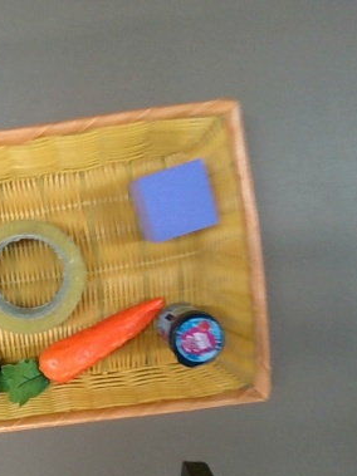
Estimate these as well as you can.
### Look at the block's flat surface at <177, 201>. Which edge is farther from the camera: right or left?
Right

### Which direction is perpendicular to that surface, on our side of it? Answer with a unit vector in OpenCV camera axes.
(0.22, 0.02, -0.97)

